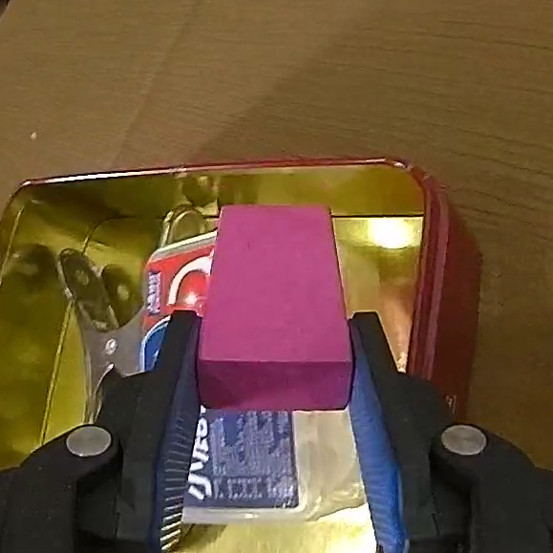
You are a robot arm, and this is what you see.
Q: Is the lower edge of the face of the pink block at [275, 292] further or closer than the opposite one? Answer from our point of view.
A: Closer
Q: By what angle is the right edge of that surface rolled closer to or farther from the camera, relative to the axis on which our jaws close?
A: 1 degree closer
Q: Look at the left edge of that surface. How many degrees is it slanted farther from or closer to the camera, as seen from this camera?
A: 1 degree farther
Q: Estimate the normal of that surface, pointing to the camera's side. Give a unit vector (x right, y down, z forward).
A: x=-0.01, y=-0.68, z=-0.74
